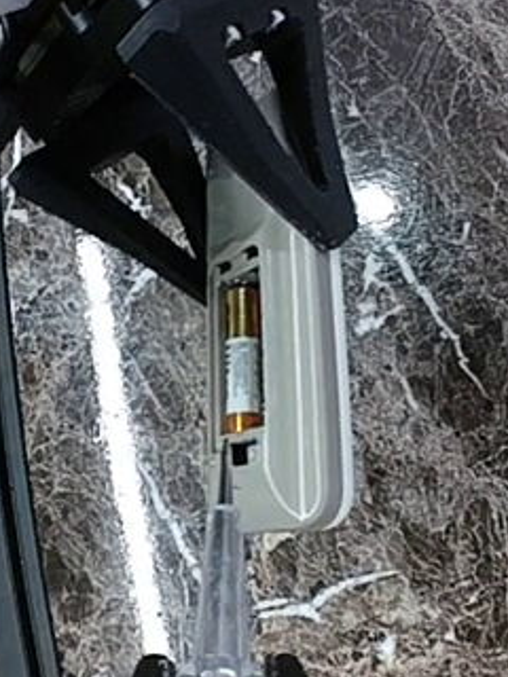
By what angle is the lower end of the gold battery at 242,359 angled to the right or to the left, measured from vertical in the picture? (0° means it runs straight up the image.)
2° right
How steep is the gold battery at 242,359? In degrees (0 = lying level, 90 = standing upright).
6°
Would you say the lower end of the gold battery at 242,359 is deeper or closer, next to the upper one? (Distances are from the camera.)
closer
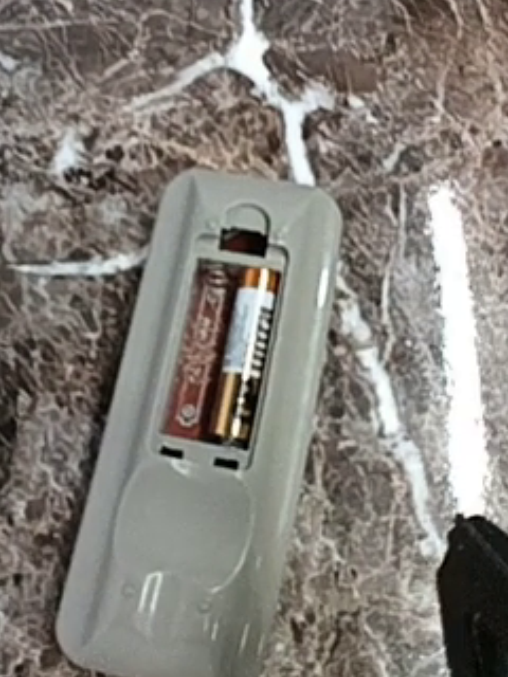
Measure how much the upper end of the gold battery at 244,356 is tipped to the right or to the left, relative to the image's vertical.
10° right
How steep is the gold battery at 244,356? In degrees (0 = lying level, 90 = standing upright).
0°
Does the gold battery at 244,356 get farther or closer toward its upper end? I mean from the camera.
farther
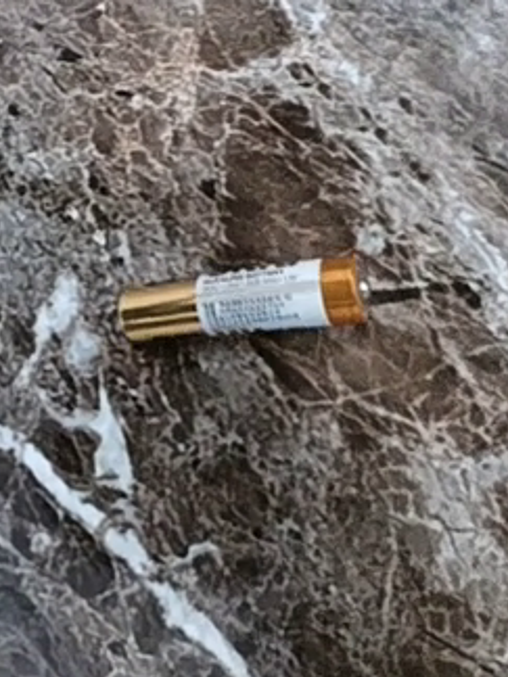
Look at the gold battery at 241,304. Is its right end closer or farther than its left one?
closer
